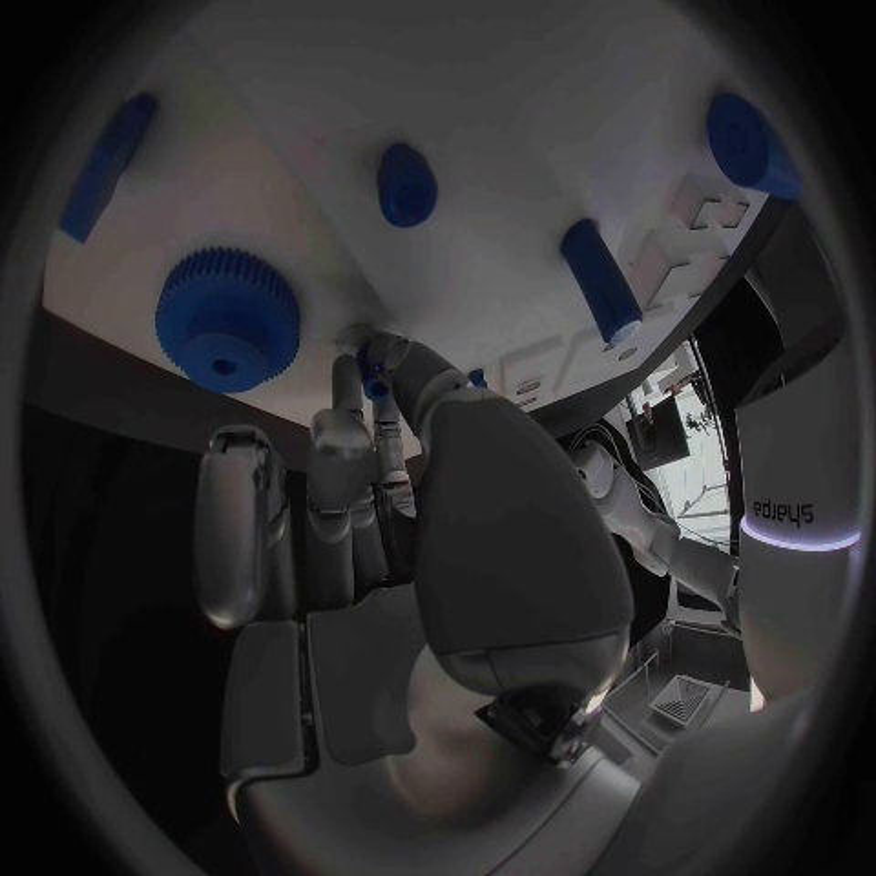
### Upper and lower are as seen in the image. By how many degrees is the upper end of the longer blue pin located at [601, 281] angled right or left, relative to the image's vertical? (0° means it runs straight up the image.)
left by 26°

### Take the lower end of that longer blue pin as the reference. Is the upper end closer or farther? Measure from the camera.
farther

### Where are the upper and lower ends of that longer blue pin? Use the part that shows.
[571, 227] and [626, 338]

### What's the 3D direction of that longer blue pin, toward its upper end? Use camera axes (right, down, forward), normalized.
x=-0.23, y=-0.95, z=0.23

